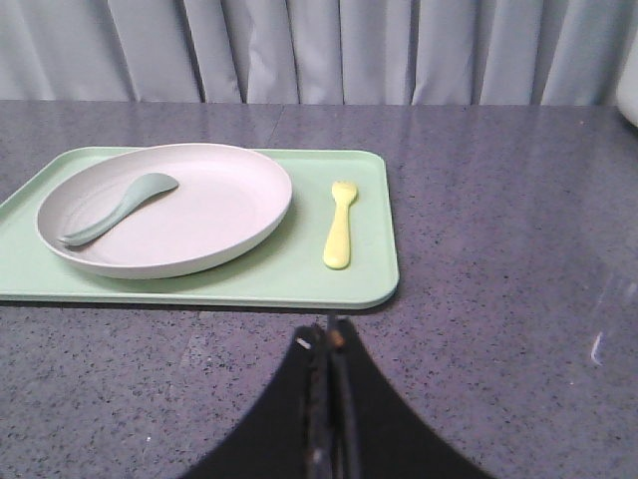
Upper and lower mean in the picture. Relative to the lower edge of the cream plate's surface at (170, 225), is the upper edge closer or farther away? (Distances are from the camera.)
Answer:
farther away
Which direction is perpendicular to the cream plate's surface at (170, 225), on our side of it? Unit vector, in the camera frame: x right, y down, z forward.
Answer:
(0.03, -0.80, -0.60)
